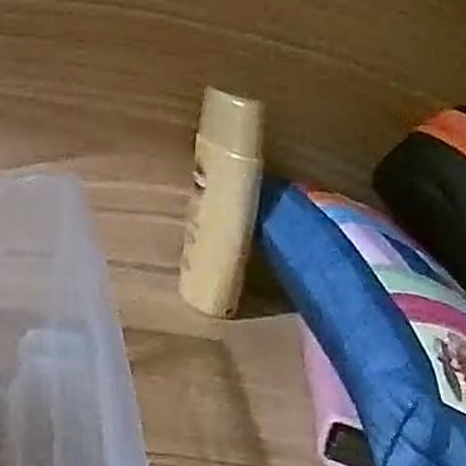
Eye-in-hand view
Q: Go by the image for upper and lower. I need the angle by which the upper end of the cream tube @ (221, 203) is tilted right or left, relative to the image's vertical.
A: Right by 7°
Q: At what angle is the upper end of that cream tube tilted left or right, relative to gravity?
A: Left by 1°
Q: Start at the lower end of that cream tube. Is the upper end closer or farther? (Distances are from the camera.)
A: Closer
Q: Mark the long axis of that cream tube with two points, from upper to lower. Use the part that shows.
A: (231, 92) and (204, 313)
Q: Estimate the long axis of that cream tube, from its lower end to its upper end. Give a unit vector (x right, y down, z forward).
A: (0.21, -0.93, -0.31)
